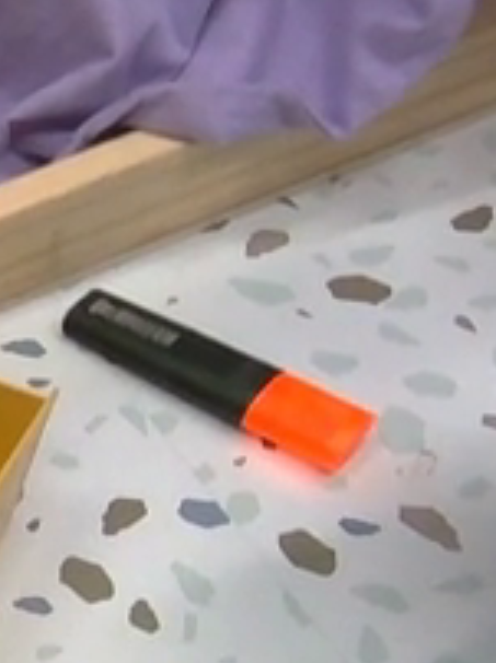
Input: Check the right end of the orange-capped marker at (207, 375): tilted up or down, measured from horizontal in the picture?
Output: Down
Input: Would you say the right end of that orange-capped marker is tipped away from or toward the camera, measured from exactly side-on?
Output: Toward the camera
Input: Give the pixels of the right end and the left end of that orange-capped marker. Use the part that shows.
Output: (357, 451) and (70, 306)
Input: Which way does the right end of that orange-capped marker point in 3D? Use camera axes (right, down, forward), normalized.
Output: [0.85, 0.47, -0.22]
